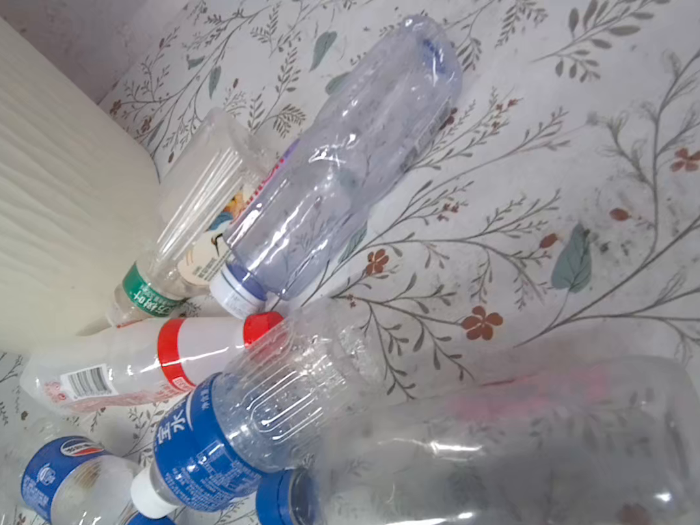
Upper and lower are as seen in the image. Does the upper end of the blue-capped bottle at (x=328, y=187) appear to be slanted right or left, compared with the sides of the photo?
Right
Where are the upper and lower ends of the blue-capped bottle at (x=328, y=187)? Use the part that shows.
(x=451, y=40) and (x=226, y=309)
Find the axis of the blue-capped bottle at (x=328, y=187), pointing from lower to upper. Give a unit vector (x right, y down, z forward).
(0.70, -0.71, -0.05)
